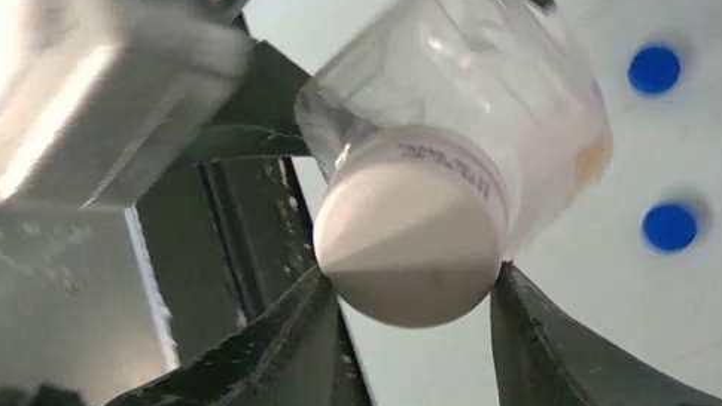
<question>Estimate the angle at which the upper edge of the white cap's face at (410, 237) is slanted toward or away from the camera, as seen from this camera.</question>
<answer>19° toward.</answer>
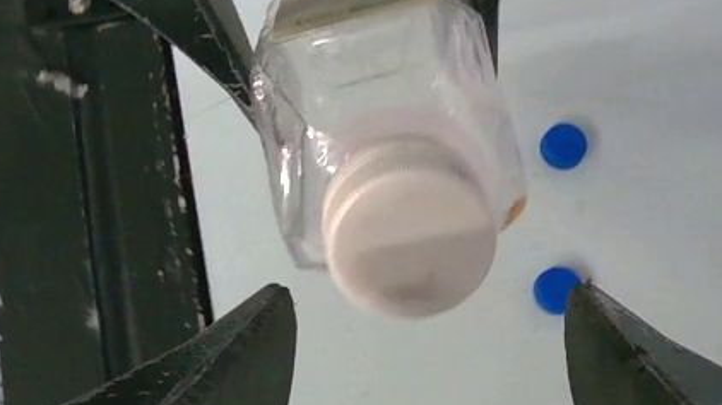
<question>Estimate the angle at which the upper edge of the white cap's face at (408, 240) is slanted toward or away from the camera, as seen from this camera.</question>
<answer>27° toward.</answer>
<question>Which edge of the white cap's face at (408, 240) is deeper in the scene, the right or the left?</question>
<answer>Right.</answer>
